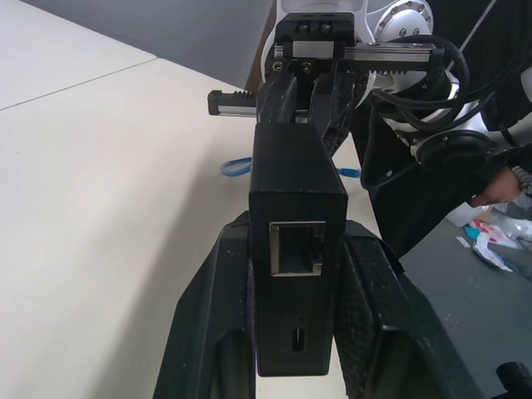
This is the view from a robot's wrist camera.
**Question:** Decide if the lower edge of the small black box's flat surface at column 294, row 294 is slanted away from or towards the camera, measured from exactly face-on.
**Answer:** away from the camera

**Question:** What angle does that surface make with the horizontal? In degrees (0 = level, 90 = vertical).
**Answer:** 80°

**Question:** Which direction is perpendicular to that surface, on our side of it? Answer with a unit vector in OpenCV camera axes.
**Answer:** [-0.05, 0.37, -0.93]

